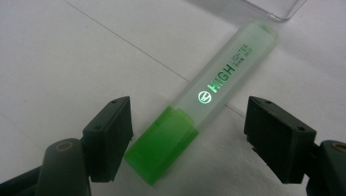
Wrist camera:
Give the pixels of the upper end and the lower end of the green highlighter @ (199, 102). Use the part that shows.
(265, 24) and (138, 173)
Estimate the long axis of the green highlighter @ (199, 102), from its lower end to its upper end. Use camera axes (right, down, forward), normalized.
(0.66, -0.73, 0.17)
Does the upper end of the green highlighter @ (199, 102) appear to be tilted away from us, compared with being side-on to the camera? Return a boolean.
True
